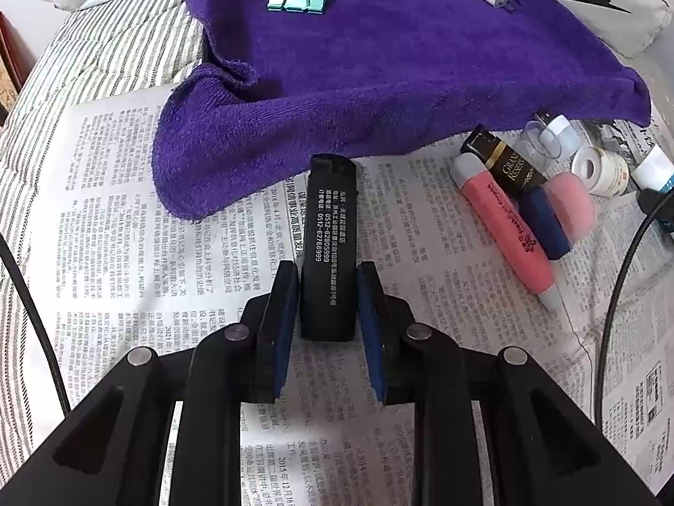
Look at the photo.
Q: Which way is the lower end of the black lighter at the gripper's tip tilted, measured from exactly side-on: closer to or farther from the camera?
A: closer to the camera
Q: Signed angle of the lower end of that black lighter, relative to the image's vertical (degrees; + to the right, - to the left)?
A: -1
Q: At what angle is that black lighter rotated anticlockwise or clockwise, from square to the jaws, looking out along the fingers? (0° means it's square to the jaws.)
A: 1 degree clockwise
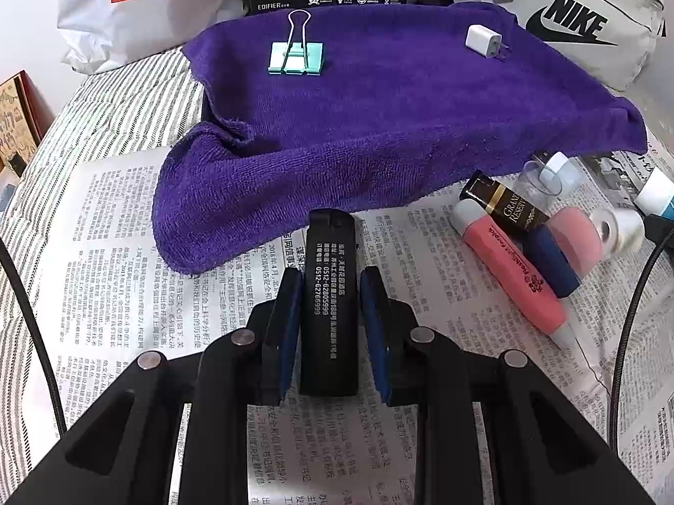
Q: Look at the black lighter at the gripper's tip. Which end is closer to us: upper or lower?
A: the lower end
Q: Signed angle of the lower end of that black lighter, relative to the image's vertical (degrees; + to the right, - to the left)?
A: -2
